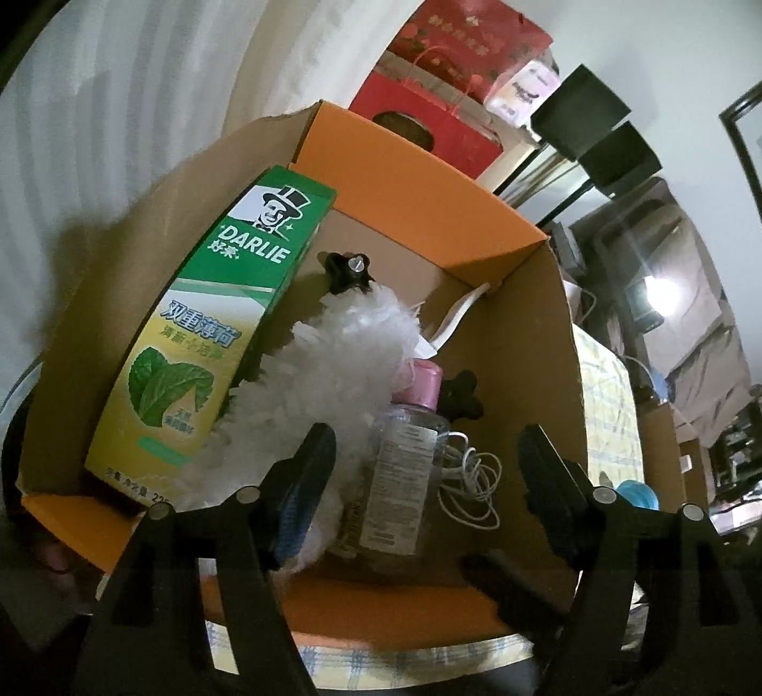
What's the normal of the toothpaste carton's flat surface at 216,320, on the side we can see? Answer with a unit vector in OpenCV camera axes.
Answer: (0.41, -0.42, -0.81)
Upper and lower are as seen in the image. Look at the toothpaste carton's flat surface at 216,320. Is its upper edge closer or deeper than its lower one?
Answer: deeper
